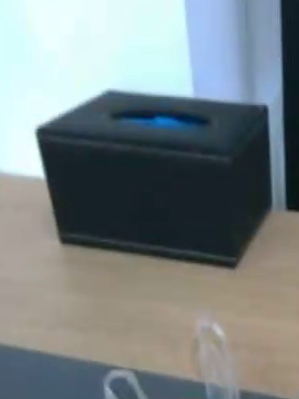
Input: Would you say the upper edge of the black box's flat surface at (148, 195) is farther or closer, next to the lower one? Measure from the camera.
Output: closer
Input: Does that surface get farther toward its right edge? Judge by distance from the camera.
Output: no
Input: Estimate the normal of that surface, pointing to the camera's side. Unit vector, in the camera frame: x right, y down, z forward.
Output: [-0.47, 0.44, -0.77]
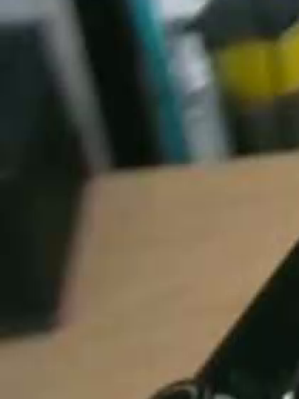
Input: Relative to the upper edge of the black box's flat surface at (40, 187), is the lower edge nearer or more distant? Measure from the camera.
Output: nearer
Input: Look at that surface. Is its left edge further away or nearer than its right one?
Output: nearer
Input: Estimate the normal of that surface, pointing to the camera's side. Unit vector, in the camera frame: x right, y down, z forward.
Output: [0.96, -0.09, -0.26]
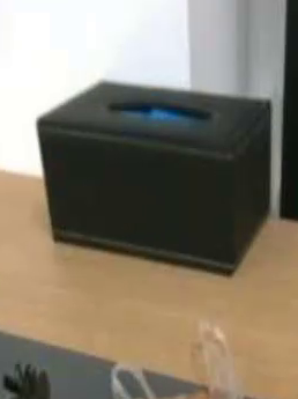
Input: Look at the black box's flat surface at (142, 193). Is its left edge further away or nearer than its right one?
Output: further away
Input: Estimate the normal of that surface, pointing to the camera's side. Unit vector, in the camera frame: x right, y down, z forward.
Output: [-0.44, 0.37, -0.82]
